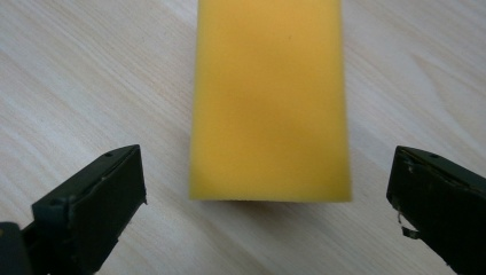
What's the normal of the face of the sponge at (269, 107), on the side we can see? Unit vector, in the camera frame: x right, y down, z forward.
(0.01, -0.18, -0.98)
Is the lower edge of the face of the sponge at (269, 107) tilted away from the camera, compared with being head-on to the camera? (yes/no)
no
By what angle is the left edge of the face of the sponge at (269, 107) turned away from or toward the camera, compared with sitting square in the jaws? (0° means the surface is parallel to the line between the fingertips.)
0°
